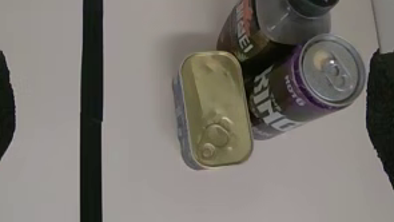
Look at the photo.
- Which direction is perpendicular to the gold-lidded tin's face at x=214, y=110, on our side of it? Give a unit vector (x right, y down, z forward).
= [0.18, -0.16, -0.97]
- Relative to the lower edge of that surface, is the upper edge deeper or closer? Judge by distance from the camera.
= deeper
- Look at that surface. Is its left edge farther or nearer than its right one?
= nearer
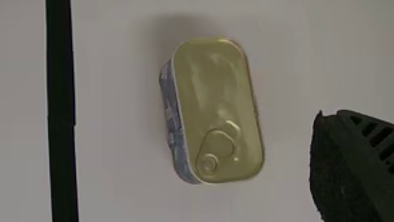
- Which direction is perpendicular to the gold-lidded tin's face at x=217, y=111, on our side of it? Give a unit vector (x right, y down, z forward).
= [0.25, -0.14, -0.96]
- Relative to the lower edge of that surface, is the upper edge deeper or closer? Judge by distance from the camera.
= deeper
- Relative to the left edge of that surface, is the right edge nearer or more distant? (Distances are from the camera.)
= more distant
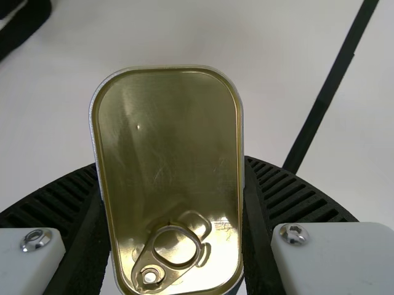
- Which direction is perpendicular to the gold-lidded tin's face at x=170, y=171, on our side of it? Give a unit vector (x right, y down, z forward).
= [0.09, 0.10, -0.99]
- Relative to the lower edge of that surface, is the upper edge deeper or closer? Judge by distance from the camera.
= closer
